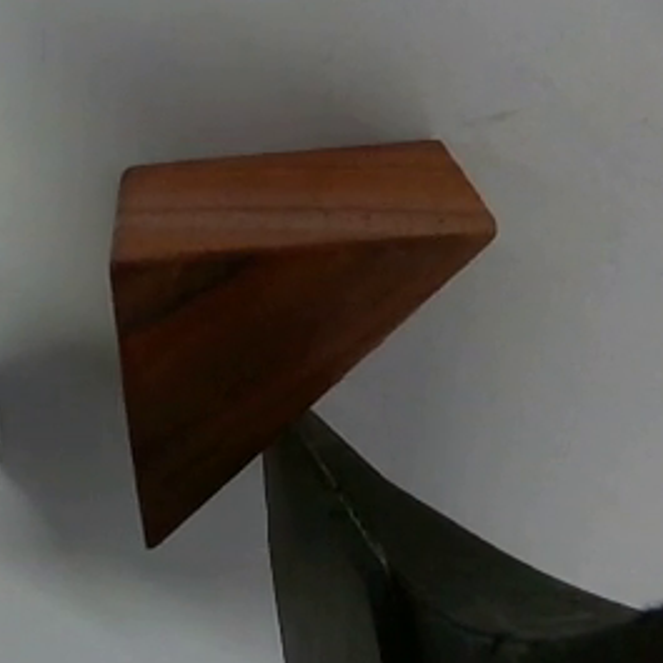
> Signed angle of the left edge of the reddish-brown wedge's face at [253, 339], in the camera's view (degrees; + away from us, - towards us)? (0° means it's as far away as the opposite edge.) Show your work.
Normal (right, down, forward): [0.12, 0.59, -0.80]
Result: -4
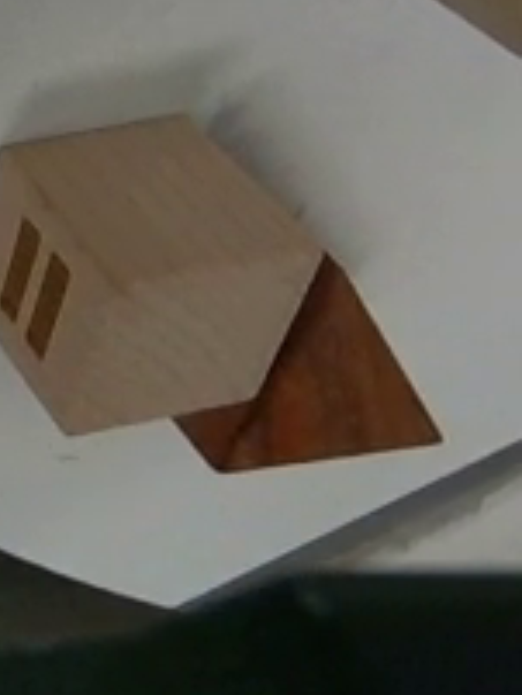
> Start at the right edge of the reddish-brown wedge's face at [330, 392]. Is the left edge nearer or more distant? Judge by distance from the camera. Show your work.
Normal (right, down, forward): [0.55, 0.68, -0.49]
Result: Nearer.
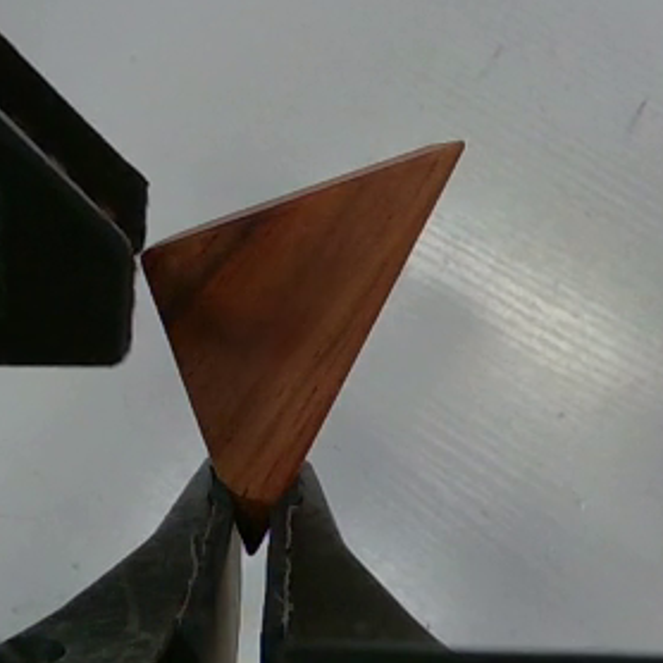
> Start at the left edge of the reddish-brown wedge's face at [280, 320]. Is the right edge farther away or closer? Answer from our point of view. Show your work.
Normal (right, down, forward): [-0.22, 0.14, -0.96]
Result: Closer.
